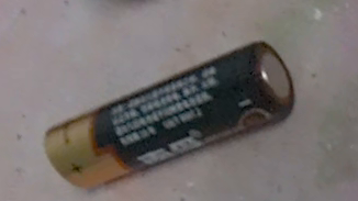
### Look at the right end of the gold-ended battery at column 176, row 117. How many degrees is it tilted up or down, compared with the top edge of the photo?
Up by 22 degrees

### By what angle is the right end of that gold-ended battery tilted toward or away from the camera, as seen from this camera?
Toward by 36 degrees

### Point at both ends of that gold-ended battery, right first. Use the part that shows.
column 289, row 72 and column 53, row 166

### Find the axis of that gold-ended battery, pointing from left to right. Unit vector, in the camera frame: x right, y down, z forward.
[0.75, -0.35, -0.57]

